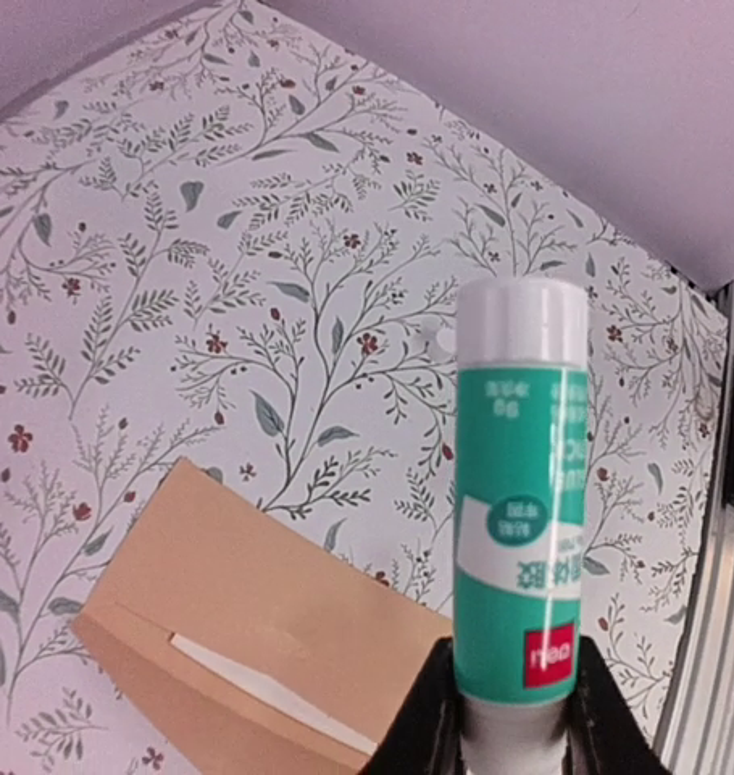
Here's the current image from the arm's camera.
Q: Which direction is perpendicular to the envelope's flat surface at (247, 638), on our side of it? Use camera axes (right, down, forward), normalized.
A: (0.26, -0.42, -0.87)
